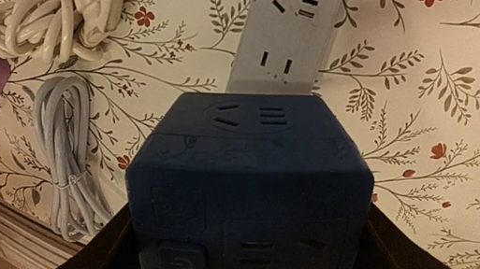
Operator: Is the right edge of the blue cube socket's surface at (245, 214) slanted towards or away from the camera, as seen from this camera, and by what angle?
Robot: 1° towards the camera
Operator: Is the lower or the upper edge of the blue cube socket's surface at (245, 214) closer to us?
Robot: the upper edge
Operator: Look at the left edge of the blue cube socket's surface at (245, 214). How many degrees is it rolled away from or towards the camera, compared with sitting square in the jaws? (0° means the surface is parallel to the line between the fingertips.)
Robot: 1° away from the camera
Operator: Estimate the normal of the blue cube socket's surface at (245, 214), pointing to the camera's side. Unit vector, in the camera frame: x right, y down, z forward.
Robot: x=-0.03, y=0.34, z=-0.94
